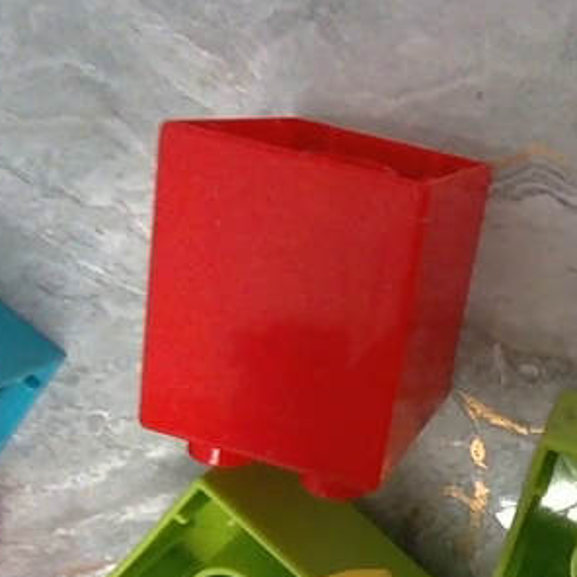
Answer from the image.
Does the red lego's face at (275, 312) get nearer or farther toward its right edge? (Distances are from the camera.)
nearer
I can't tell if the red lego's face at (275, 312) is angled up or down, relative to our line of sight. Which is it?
down
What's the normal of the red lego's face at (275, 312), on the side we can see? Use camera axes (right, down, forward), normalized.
(-0.44, 0.23, -0.87)
